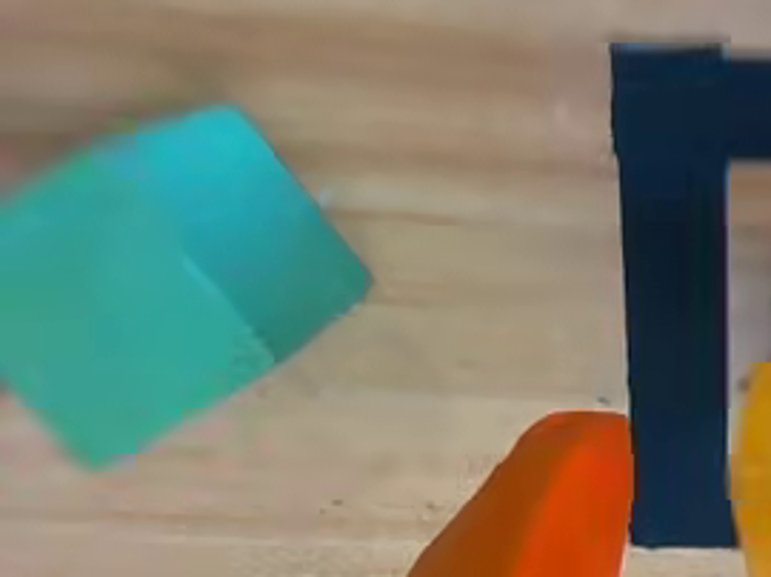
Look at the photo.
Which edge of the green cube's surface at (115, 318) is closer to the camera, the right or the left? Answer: the right edge
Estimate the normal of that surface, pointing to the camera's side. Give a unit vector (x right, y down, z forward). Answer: [-0.37, 0.31, -0.88]
